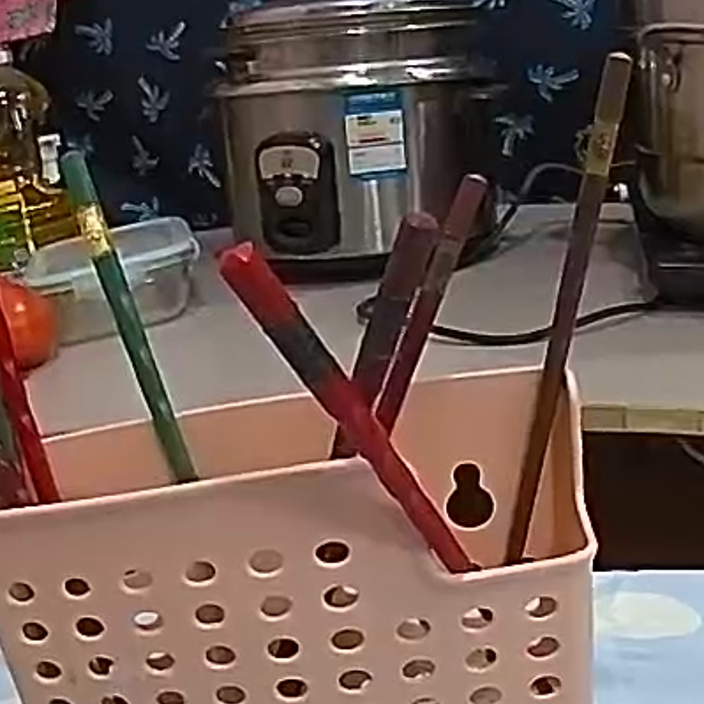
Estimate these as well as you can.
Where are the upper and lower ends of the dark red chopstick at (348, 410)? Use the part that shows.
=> (228, 248) and (466, 575)
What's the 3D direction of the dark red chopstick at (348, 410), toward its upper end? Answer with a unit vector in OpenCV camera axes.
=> [-0.41, -0.62, -0.67]
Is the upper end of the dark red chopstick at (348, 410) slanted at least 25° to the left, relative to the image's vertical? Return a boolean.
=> true
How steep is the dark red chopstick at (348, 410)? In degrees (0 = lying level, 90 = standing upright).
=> 56°
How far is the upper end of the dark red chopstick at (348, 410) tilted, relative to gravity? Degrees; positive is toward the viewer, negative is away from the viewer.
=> 29
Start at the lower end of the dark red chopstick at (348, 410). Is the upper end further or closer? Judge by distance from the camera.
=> closer
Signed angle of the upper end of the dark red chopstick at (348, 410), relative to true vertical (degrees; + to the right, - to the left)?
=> -21
